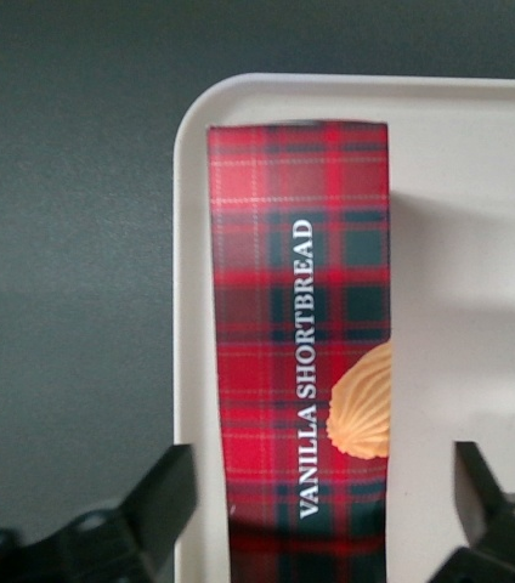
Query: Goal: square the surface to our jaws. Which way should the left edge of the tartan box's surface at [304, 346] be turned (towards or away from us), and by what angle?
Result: turn it away from us by 1°
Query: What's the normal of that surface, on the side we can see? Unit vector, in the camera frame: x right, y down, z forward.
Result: x=-0.19, y=0.04, z=-0.98
